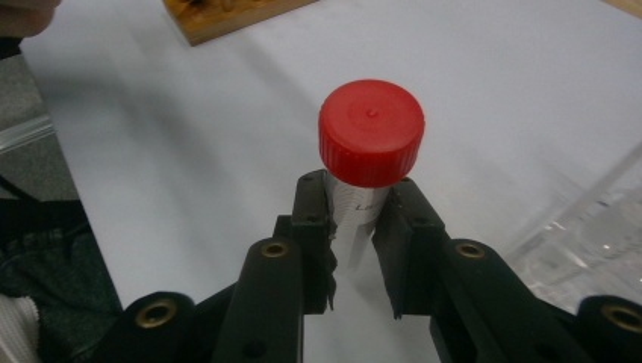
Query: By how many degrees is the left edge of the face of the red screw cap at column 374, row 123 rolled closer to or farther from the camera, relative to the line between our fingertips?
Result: Farther from the camera by 4 degrees.
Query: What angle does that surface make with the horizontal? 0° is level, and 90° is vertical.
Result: 5 degrees.
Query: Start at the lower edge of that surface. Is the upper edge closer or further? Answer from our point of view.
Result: Further.
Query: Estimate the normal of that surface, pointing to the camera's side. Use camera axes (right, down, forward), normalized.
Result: x=-0.05, y=-0.56, z=-0.82
